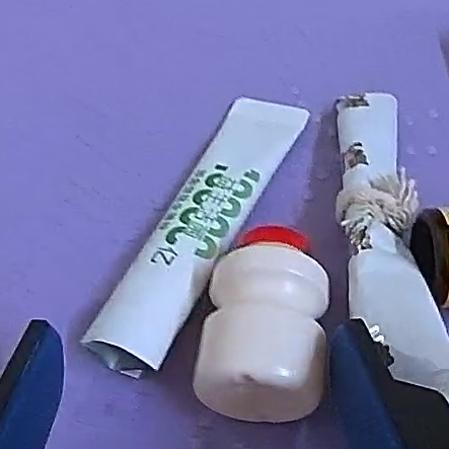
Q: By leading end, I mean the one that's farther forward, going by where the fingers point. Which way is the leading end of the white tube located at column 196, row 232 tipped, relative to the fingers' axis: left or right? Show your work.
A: Ends: upper column 279, row 93; lower column 112, row 369
Axis, lower to upper (right, down, forward): x=0.39, y=-0.68, z=0.63
Fingers: x=-0.05, y=-0.33, z=0.94
Result: Right
